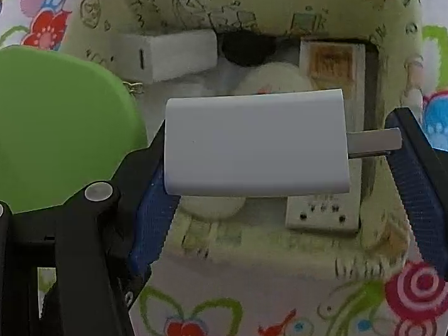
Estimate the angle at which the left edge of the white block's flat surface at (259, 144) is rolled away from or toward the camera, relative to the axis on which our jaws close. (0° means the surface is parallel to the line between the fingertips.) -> 3 deg away
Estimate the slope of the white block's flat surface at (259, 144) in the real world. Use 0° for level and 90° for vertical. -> 6 deg
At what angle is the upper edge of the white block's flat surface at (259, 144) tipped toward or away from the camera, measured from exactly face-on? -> 4 deg away
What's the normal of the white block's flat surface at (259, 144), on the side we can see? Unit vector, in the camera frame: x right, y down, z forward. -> (-0.22, -0.01, -0.98)
